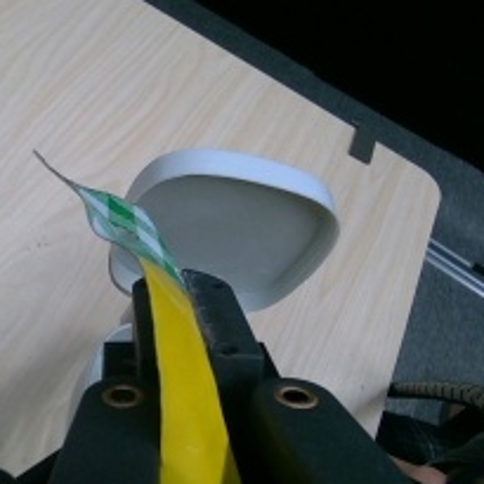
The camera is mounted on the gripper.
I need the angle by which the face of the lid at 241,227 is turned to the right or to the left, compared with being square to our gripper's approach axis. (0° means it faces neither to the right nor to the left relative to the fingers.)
Left by 5 deg.

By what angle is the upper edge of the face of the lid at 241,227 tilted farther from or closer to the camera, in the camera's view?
Closer by 53 deg.

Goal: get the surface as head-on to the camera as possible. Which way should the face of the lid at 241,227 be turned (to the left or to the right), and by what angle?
Turn it left by 5 deg.

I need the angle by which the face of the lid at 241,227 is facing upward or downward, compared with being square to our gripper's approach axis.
Down by 41 deg.

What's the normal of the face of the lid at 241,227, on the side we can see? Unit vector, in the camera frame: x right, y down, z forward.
[0.05, 0.81, -0.58]

